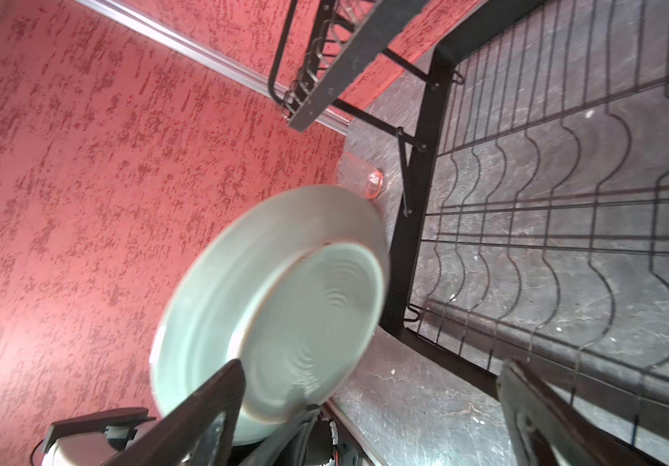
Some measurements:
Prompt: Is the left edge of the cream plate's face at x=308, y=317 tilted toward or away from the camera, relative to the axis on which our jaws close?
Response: Toward the camera

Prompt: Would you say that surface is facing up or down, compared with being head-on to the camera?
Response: Down

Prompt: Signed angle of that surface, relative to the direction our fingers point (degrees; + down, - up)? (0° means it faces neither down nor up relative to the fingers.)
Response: 1

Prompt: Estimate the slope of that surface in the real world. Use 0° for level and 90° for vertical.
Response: 70 degrees

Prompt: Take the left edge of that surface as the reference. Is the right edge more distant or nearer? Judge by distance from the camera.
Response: More distant

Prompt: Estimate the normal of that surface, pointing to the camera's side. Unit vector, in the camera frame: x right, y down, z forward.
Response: [0.63, 0.34, -0.70]

